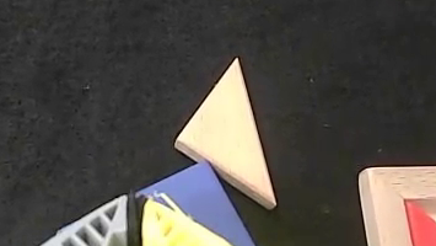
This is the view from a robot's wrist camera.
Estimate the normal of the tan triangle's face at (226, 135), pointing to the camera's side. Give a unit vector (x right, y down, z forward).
x=0.17, y=-0.38, z=-0.91
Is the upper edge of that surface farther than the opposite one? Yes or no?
yes
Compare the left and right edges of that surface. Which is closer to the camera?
left
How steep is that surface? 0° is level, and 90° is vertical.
1 deg
